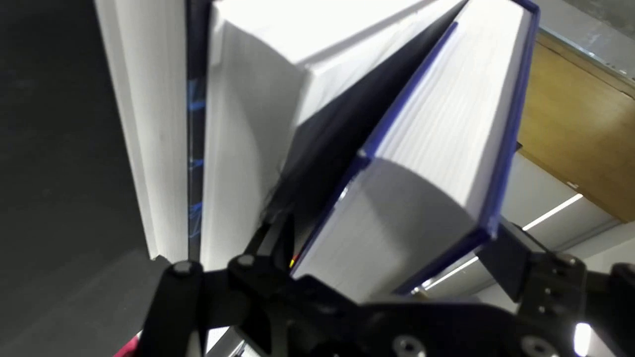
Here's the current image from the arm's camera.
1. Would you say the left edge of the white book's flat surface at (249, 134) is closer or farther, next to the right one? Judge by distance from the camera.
Farther
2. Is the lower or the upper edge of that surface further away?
The lower edge
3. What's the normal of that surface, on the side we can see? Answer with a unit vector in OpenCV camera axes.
x=-0.58, y=0.52, z=-0.62
